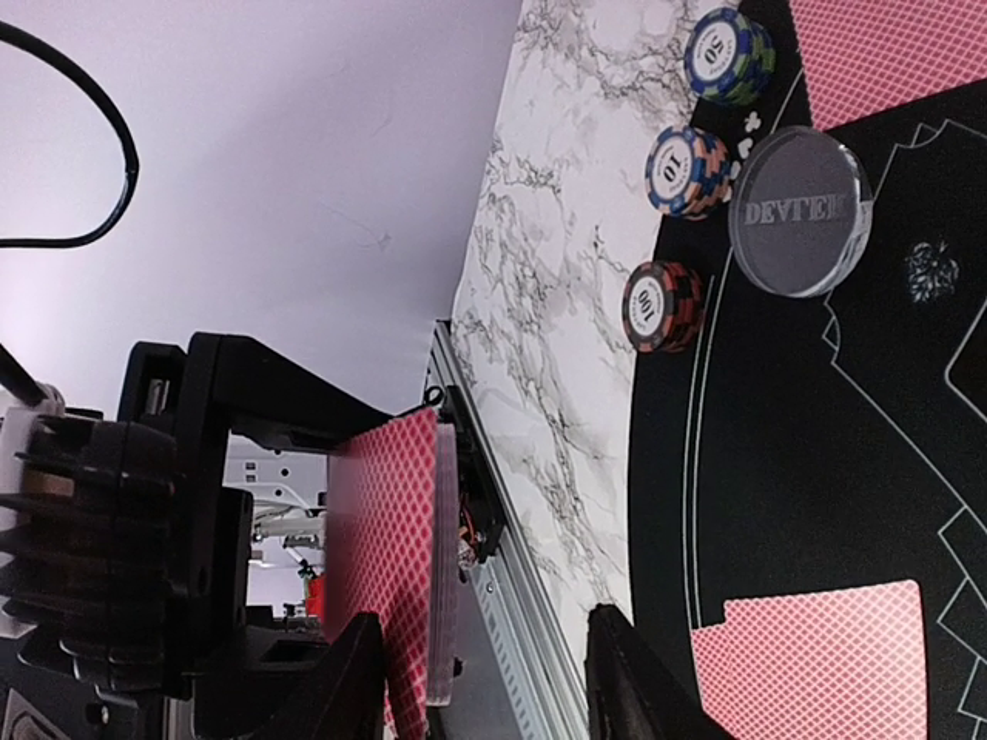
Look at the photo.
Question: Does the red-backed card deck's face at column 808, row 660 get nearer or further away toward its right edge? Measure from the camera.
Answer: Nearer.

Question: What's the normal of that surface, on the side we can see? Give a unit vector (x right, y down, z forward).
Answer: [-0.94, -0.04, -0.34]

